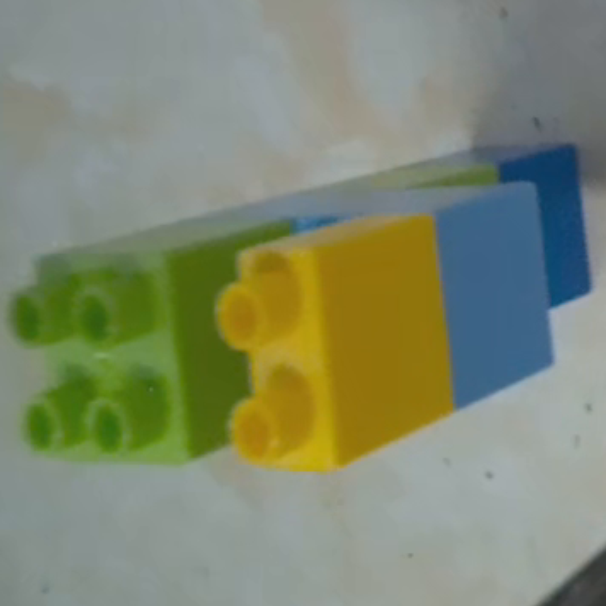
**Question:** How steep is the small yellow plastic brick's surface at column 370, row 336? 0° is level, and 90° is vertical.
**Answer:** 88 degrees

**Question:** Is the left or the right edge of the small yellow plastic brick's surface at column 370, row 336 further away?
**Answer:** right

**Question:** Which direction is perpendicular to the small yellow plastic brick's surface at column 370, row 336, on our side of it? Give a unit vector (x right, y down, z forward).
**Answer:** x=0.54, y=0.09, z=-0.84

